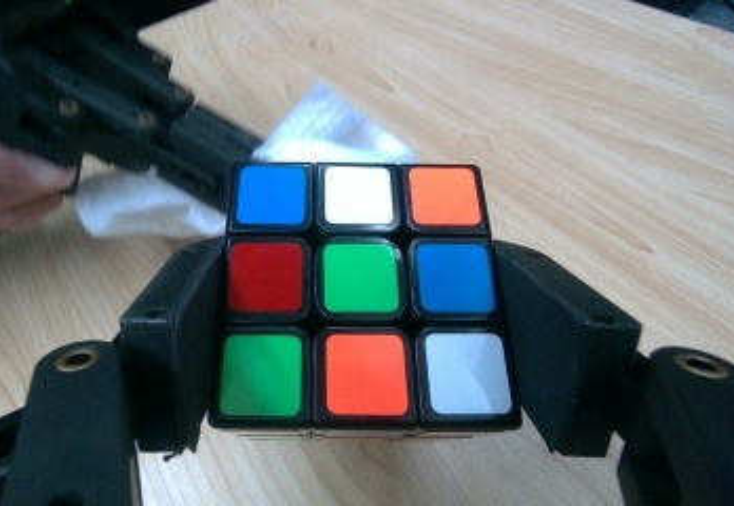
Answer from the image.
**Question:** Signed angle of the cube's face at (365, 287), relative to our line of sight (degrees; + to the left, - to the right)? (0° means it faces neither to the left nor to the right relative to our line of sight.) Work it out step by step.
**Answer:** Normal (right, down, forward): [0.11, -0.41, -0.91]
Result: -7

